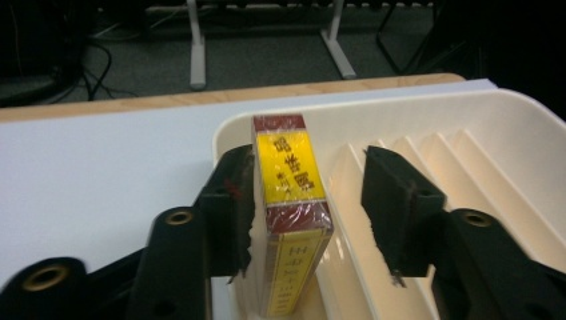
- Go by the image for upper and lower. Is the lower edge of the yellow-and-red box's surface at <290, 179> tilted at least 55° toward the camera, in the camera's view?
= No.
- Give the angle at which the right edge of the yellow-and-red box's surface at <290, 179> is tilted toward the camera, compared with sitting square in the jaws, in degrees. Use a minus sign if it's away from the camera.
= -4
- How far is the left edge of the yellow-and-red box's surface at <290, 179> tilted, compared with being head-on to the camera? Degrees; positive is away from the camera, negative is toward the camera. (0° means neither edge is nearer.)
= -7
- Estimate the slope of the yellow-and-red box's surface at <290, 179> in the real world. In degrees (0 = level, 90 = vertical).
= 1°.
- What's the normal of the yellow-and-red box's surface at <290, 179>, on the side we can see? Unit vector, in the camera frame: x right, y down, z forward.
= x=0.07, y=-0.64, z=-0.76
